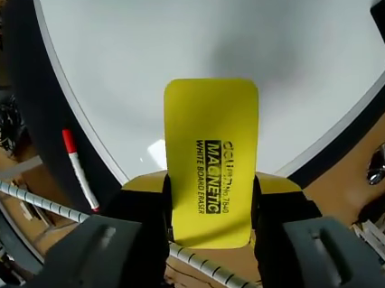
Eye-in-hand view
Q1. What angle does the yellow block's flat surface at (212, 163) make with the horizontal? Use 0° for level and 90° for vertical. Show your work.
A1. Normal (right, down, forward): x=-0.07, y=0.20, z=-0.98
Up: x=-0.11, y=0.32, z=-0.94
Result: 7 degrees

